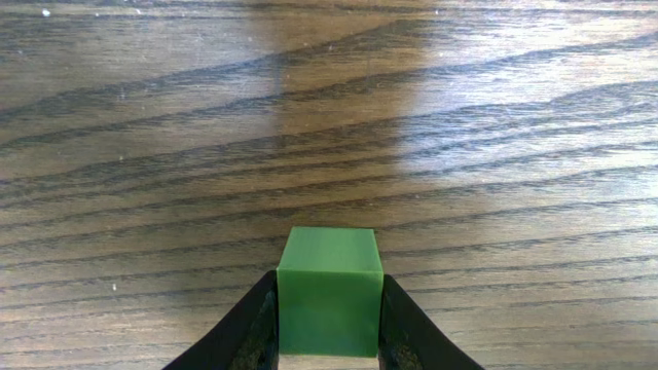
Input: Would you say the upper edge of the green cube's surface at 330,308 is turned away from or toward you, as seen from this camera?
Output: Toward me.
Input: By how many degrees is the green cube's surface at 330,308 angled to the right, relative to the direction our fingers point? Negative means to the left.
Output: 4
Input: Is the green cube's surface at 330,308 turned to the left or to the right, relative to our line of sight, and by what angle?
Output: 0°.
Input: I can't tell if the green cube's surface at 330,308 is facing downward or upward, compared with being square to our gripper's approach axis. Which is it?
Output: Upward.
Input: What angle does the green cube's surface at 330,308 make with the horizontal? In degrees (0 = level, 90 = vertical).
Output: 8°.
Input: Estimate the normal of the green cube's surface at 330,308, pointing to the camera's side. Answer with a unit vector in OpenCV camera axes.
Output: [-0.01, 0.13, -0.99]
